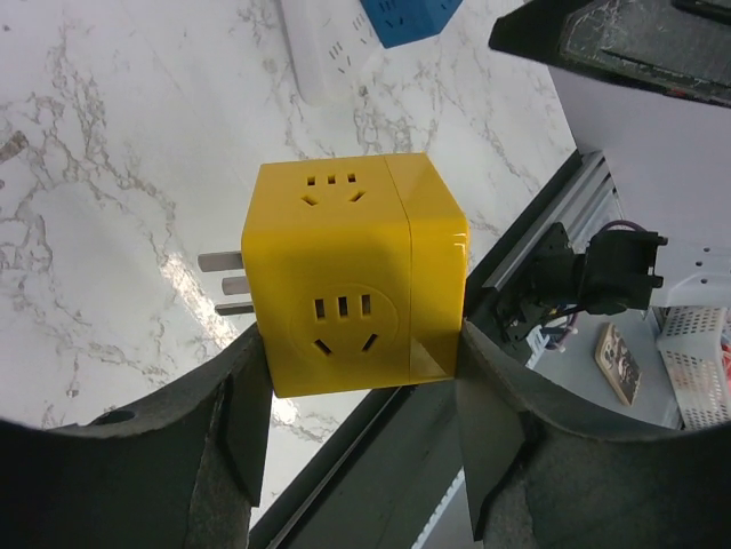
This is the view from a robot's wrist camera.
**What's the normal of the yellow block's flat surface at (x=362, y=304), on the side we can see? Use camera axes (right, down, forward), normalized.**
[0.11, 0.53, -0.84]

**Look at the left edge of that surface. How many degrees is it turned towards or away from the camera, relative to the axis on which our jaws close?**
7° towards the camera

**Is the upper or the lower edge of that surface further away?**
The lower edge

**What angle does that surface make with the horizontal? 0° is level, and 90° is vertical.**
45°

